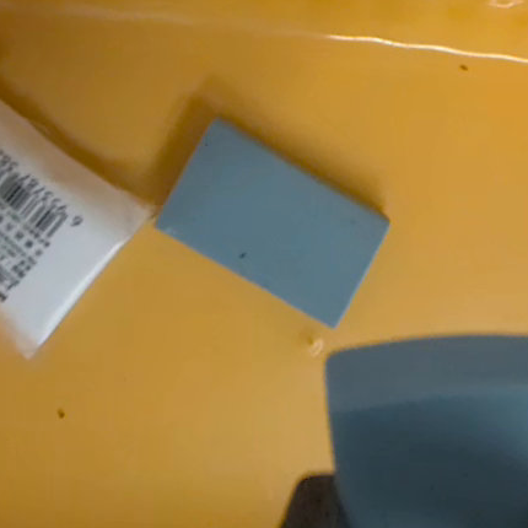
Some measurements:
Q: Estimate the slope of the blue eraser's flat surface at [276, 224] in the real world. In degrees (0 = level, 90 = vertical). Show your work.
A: Normal (right, down, forward): x=-0.03, y=0.24, z=-0.97
Up: x=-0.02, y=0.27, z=-0.96
Result: 2 degrees
